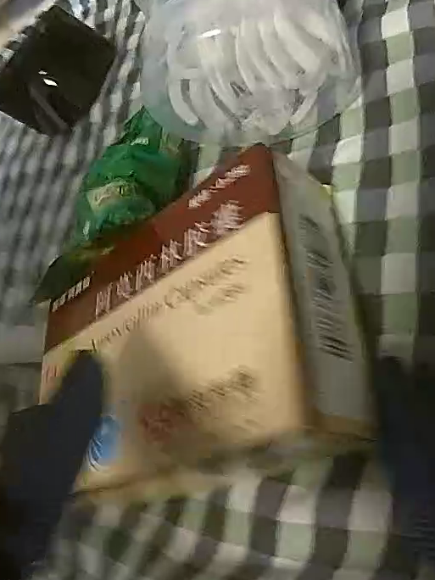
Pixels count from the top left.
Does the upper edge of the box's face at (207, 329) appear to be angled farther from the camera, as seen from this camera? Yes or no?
yes

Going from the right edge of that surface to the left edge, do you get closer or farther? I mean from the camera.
farther

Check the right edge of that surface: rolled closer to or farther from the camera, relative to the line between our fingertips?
closer

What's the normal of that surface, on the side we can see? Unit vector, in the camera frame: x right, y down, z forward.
x=-0.67, y=-0.28, z=-0.69

